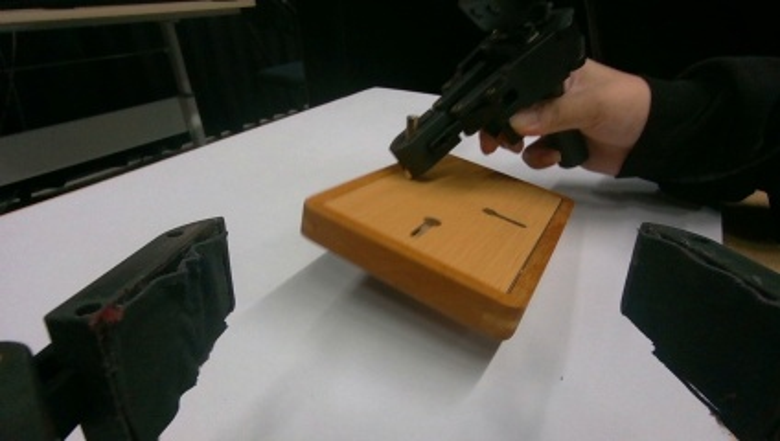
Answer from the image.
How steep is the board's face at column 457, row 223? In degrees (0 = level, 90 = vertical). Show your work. Normal (right, down, forward): [0.18, -0.86, -0.48]
Up: [-0.03, -0.86, -0.51]
Result: 12°
